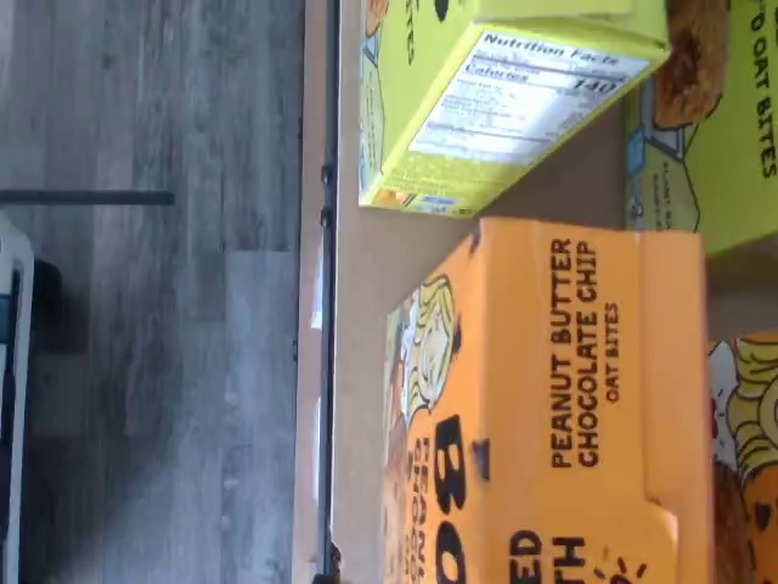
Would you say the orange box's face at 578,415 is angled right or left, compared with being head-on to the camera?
Right
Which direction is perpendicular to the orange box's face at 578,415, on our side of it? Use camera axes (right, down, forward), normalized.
(0.14, -0.15, -0.98)
